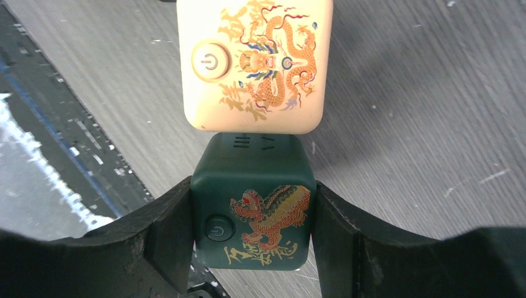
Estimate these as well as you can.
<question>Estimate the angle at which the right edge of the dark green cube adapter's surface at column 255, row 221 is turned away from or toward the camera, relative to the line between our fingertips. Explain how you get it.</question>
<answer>Normal (right, down, forward): (-0.03, 0.34, -0.94)
Line between the fingertips: (1.00, 0.00, 0.02)
Result: 2° toward.</answer>
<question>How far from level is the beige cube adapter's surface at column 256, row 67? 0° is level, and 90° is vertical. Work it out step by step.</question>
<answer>Normal (right, down, forward): (-0.02, 0.33, -0.95)
Up: (-0.32, 0.35, -0.88)
Result: 18°.</answer>
